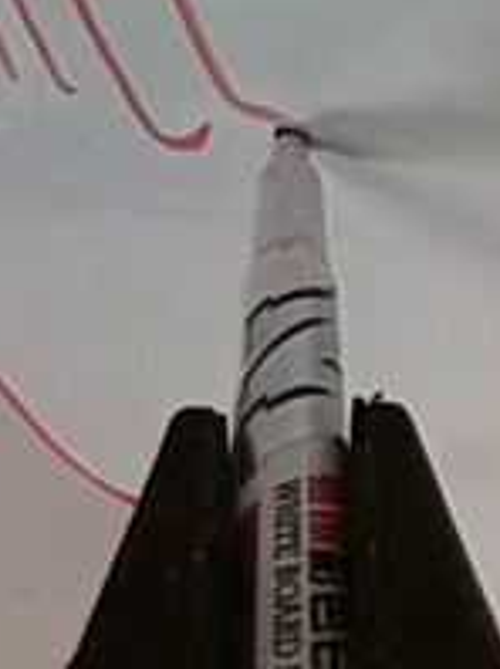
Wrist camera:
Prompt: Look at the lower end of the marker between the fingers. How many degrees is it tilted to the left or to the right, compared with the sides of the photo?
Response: 0 degrees

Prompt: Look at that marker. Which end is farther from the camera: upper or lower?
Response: upper

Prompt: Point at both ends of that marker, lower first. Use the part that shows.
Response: (291, 668) and (289, 130)

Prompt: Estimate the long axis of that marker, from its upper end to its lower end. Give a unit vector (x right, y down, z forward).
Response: [-0.03, 0.55, -0.84]

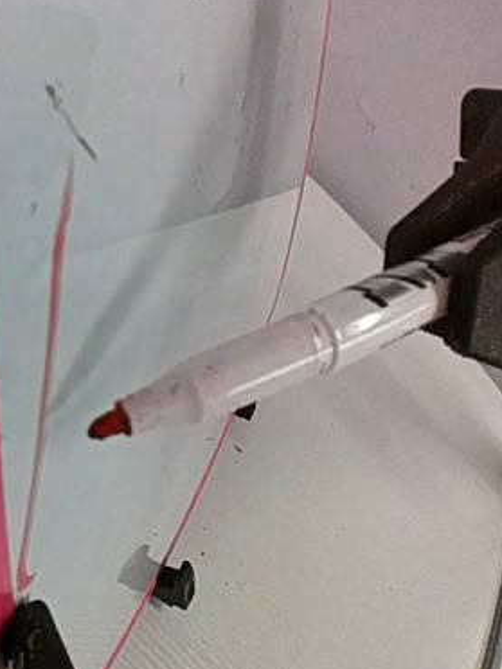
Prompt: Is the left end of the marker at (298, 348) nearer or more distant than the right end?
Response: nearer

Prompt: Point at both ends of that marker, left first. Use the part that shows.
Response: (90, 437) and (501, 246)

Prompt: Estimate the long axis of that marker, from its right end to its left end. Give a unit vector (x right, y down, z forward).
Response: [-0.83, 0.34, -0.44]

